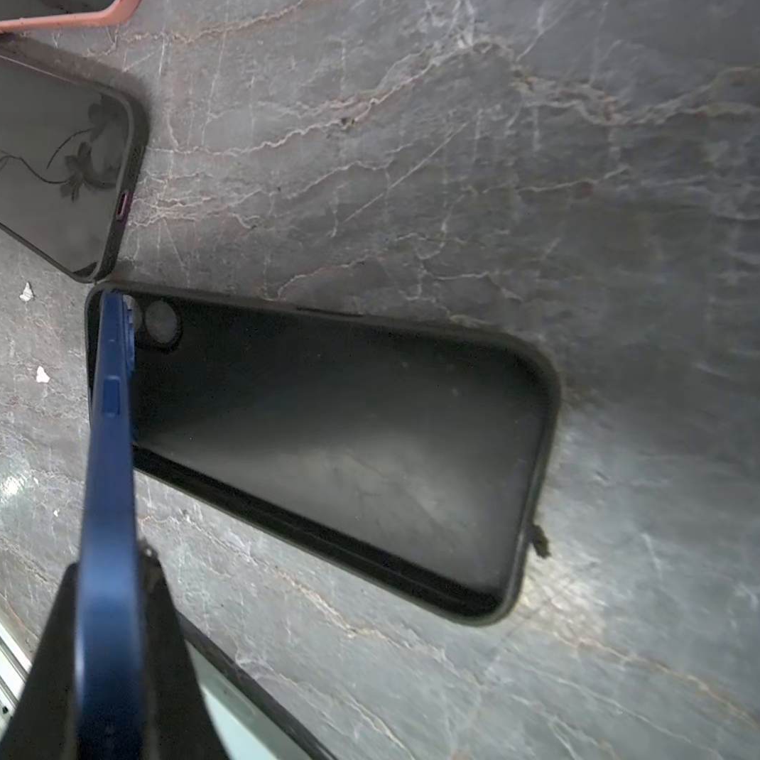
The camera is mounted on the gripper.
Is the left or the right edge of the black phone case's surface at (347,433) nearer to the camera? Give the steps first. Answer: Normal (right, down, forward): (-0.27, 0.24, -0.93)
Result: Right
